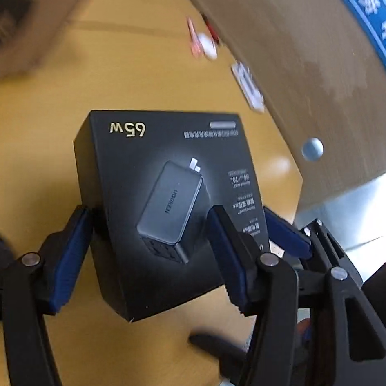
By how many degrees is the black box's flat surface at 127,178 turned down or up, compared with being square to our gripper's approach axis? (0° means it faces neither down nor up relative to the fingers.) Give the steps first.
Normal (right, down, forward): x=0.55, y=-0.16, z=-0.82
Fingers: x=-0.17, y=-0.44, z=0.88
Result: 36 deg up
